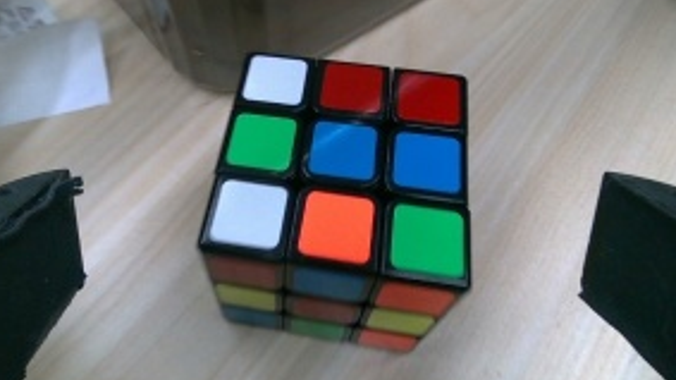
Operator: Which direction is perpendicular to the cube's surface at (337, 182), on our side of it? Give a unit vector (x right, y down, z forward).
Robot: (0.06, -0.48, -0.87)
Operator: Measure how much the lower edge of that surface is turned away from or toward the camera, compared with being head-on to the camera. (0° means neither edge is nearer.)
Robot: 30 deg toward
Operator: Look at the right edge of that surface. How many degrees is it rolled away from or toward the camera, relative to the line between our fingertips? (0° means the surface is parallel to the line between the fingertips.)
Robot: 2 deg toward
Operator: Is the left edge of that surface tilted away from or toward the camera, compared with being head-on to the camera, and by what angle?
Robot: 4 deg toward
